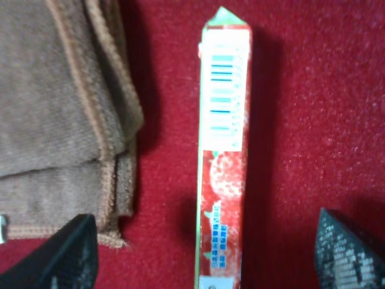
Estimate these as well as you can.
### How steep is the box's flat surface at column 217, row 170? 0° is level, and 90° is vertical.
4°

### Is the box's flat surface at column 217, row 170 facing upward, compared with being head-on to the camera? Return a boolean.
false

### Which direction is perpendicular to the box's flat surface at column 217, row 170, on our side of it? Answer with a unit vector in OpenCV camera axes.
x=-0.11, y=0.17, z=-0.98

